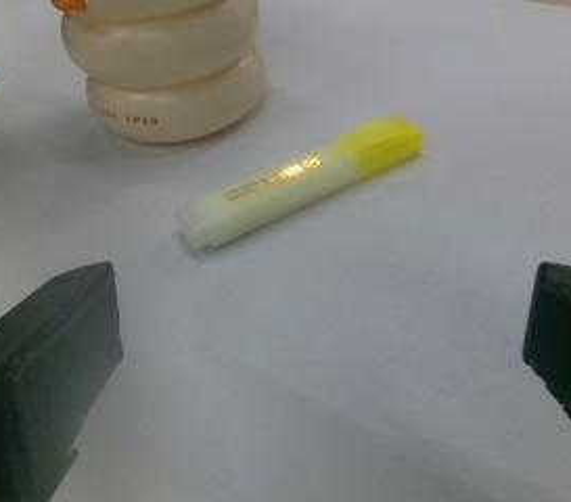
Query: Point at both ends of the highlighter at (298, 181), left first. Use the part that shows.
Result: (183, 235) and (419, 125)
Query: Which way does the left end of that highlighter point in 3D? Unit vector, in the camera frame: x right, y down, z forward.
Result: (-0.84, 0.43, -0.32)
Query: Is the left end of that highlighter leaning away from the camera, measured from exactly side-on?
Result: no
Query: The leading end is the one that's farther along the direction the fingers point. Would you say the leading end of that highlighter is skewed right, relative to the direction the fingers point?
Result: yes
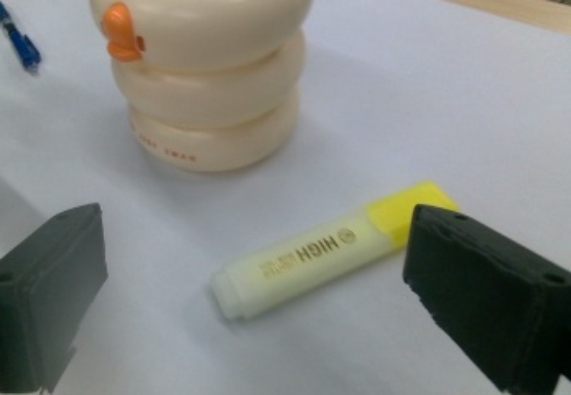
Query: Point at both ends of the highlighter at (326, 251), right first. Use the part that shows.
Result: (447, 191) and (218, 304)
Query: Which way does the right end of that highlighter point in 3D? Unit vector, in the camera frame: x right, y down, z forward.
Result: (0.85, -0.38, 0.36)
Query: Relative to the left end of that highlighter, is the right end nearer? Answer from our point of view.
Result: no
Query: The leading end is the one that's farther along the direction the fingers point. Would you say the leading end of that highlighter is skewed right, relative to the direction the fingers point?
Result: yes
